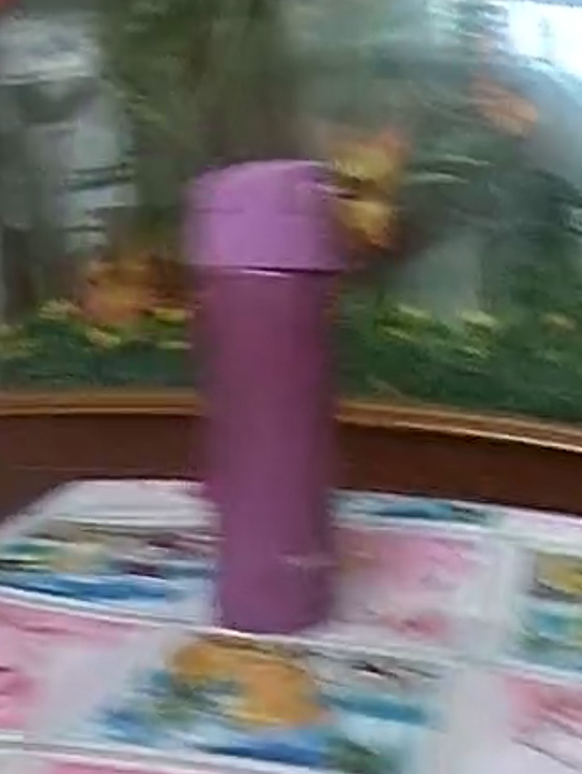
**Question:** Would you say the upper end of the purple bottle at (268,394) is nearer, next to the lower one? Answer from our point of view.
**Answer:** Yes

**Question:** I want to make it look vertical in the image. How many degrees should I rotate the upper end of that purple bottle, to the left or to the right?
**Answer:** Turn it to the right by 2 deg

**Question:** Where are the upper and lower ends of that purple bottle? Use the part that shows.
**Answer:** (257,161) and (274,632)

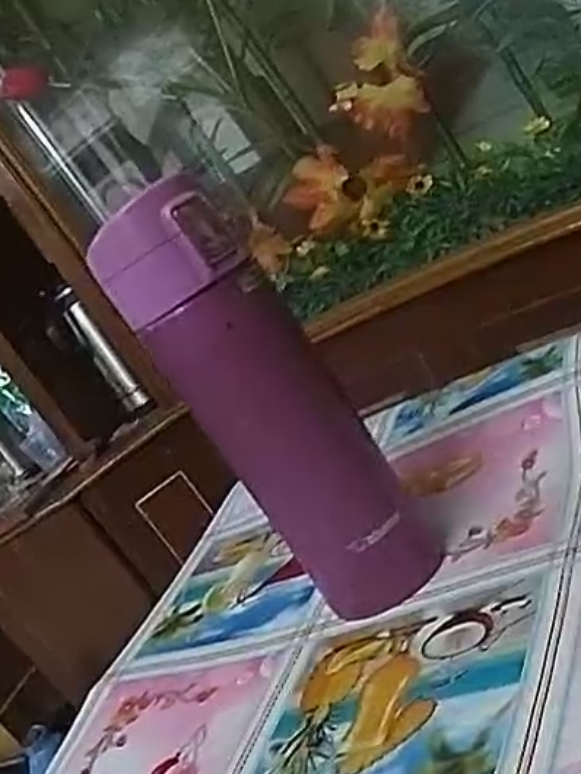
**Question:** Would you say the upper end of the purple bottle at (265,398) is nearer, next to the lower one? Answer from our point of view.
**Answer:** Yes

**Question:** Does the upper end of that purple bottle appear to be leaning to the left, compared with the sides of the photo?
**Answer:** Yes

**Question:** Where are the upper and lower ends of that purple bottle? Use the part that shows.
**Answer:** (126,201) and (402,602)

